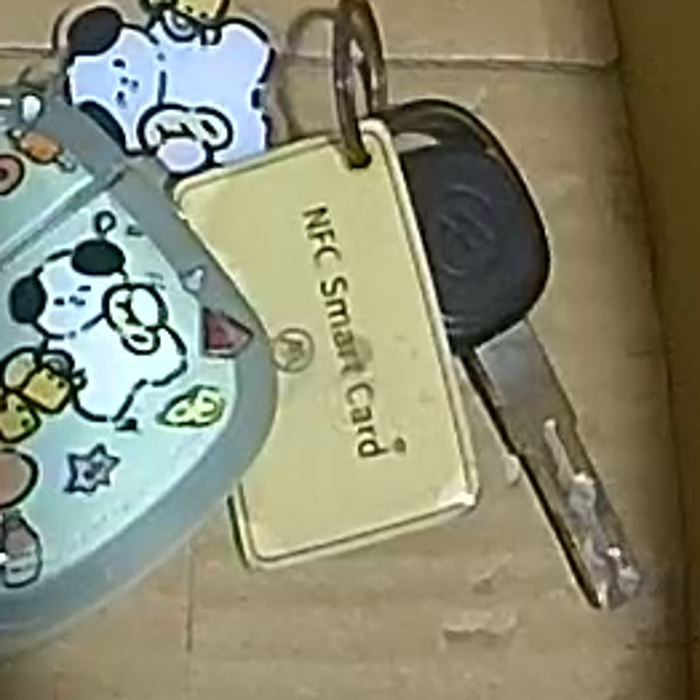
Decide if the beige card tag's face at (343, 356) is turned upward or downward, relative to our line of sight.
upward

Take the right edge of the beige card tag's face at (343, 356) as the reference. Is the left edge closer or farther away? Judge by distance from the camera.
closer

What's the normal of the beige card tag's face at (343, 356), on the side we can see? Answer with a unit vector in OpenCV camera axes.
[0.33, -0.30, -0.89]

